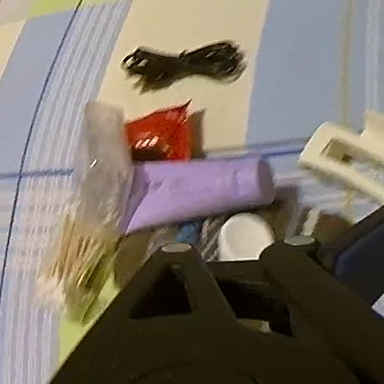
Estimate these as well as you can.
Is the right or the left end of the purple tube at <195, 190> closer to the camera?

Right

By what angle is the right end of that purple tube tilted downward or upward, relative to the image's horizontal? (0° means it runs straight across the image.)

8° up

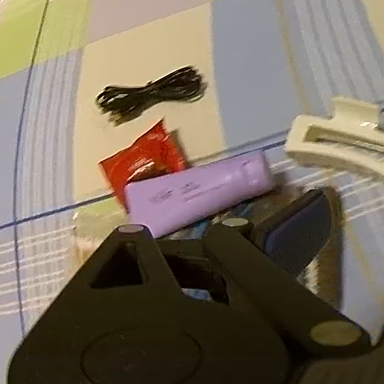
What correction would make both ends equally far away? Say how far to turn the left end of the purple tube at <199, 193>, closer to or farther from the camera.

Turn it 21° closer to the camera

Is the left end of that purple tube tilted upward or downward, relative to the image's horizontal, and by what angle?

19° down

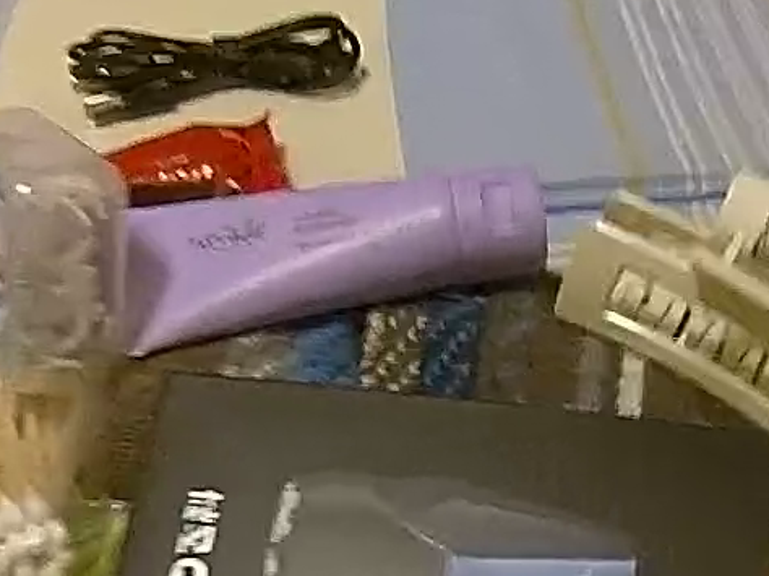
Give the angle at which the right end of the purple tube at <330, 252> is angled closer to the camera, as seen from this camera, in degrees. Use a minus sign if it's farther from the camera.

6

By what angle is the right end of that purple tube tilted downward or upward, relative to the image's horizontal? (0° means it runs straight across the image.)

10° up

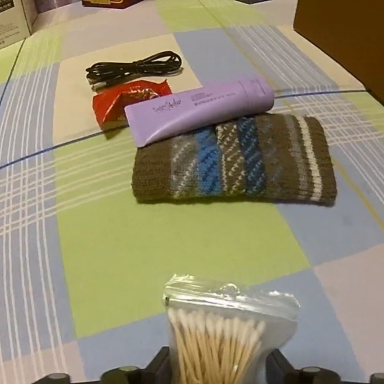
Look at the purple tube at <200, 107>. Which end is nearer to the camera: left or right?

Left

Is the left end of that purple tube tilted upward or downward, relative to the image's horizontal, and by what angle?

15° down

